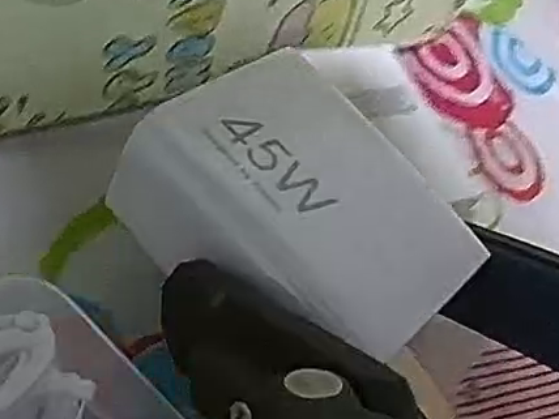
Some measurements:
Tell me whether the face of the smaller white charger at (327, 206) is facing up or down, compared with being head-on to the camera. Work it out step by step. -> Normal (right, down, forward): [0.37, -0.57, -0.73]
Result: Up
